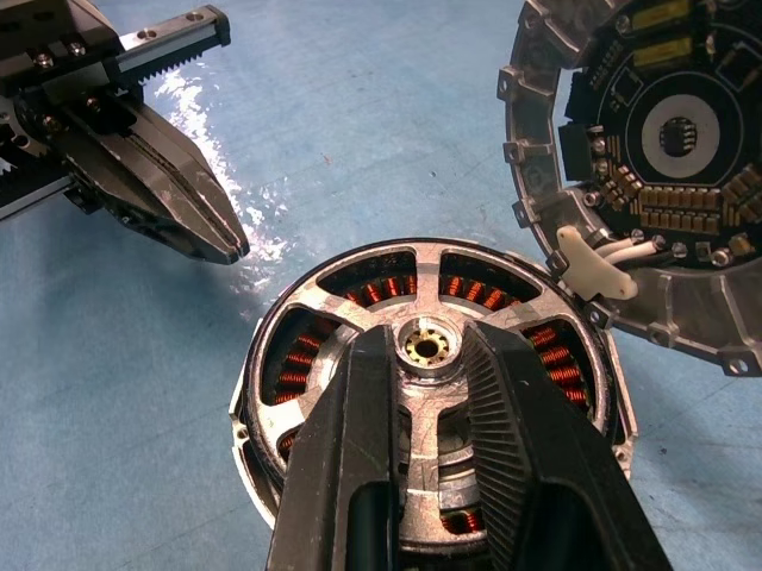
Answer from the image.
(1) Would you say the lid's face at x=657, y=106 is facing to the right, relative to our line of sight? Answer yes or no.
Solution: no
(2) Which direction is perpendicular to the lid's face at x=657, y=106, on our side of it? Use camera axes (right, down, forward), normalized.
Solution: (-0.88, 0.30, -0.36)
